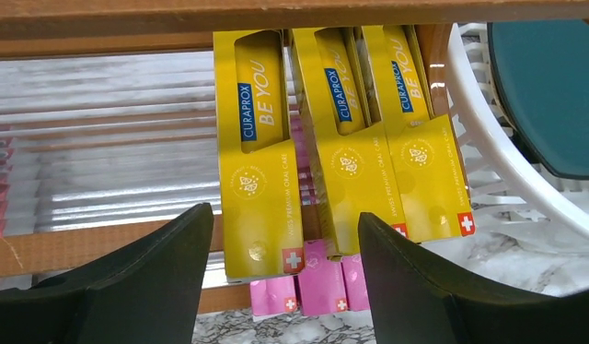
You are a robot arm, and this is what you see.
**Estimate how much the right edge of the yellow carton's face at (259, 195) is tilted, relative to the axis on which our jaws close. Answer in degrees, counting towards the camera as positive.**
-6

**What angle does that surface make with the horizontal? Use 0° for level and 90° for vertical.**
1 degree

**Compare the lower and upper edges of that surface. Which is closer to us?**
The lower edge

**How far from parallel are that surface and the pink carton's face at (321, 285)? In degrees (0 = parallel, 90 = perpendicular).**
1 degree

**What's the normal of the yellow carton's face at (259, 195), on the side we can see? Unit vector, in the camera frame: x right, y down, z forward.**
(0.09, -0.27, -0.96)

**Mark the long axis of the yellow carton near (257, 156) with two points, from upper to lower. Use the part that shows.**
(247, 31) and (267, 277)

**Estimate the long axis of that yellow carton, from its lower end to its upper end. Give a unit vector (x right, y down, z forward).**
(-0.10, -0.95, 0.30)

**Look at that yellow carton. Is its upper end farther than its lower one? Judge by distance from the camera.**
Yes

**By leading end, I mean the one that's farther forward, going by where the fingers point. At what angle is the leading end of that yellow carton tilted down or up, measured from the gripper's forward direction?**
Up by 23 degrees

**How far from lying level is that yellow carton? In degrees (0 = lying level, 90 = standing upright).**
3 degrees

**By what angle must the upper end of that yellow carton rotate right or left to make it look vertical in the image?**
Turn it right by 5 degrees

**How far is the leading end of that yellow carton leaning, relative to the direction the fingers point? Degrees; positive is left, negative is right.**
6

